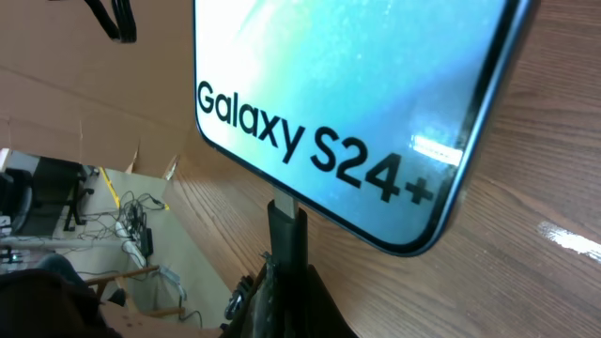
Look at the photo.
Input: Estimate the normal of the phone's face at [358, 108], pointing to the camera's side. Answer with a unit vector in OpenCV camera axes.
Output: x=-0.60, y=0.17, z=-0.78
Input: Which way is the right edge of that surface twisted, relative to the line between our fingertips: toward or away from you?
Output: toward me
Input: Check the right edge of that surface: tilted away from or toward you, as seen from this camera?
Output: toward me
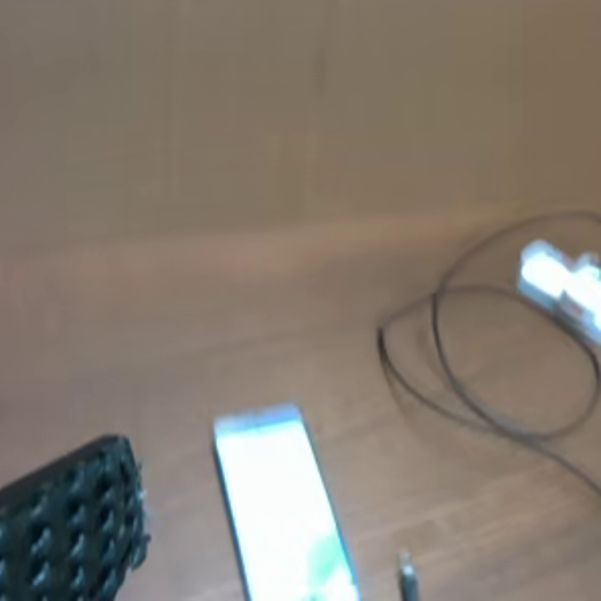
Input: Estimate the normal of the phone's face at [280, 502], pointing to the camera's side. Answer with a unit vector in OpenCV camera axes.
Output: x=0.13, y=-0.67, z=-0.73
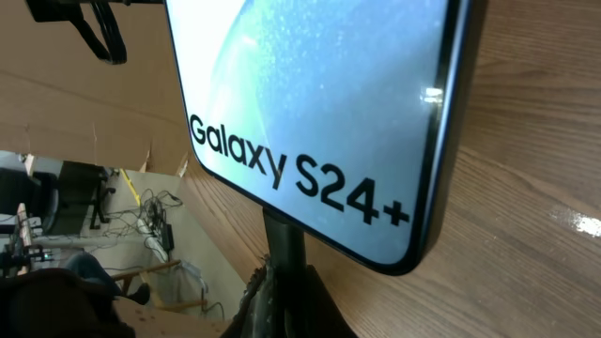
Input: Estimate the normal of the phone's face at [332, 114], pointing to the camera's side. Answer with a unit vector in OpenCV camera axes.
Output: x=-0.62, y=0.28, z=-0.73
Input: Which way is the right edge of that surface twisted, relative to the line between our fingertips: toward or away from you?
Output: toward me
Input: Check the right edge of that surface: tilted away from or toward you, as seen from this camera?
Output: toward me
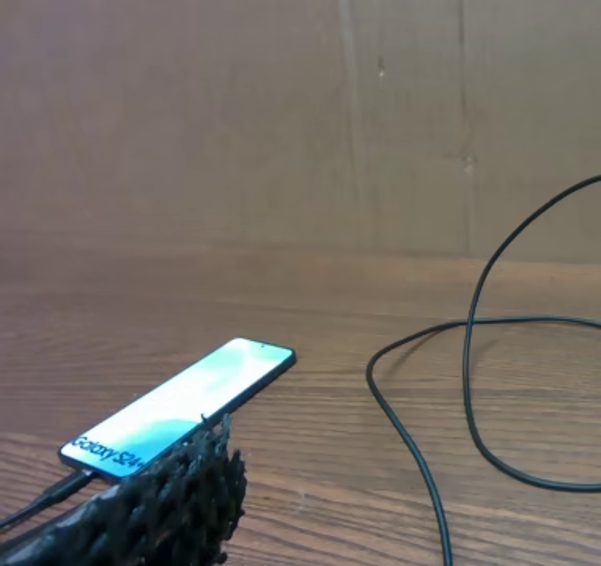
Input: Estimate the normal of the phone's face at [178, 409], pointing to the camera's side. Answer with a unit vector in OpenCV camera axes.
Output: x=-0.19, y=-0.90, z=-0.40
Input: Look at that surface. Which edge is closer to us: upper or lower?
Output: the lower edge
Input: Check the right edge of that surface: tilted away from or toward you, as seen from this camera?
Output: toward me
